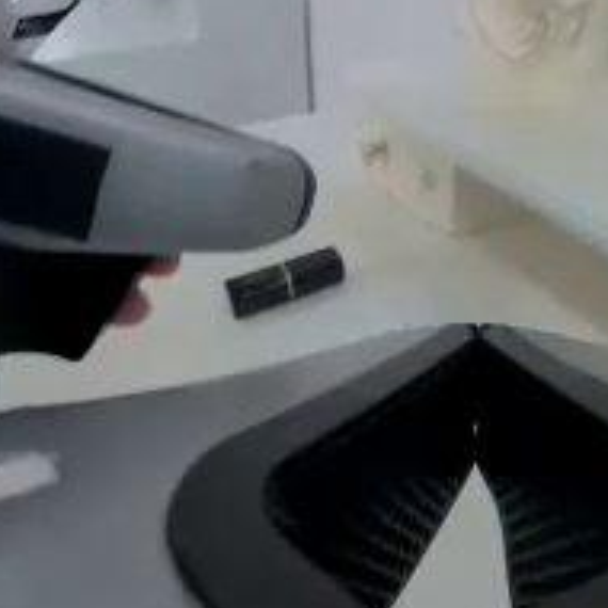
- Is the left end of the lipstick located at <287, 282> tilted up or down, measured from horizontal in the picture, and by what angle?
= down by 19°
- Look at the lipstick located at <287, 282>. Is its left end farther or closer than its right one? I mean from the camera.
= closer
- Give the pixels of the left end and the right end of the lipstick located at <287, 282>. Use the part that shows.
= <229, 301> and <343, 262>
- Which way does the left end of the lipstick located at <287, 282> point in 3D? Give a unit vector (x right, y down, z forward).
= [-0.93, 0.34, -0.15]
